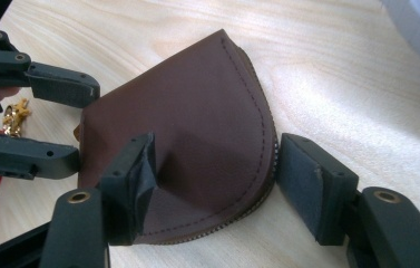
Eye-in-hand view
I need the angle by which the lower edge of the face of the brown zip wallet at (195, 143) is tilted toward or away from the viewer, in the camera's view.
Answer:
toward the viewer by 13°
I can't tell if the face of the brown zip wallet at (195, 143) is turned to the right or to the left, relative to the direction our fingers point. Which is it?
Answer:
to the left
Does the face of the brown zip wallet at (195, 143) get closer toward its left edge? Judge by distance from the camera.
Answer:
nope
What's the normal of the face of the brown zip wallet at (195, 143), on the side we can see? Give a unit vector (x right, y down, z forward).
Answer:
(-0.40, -0.24, -0.88)
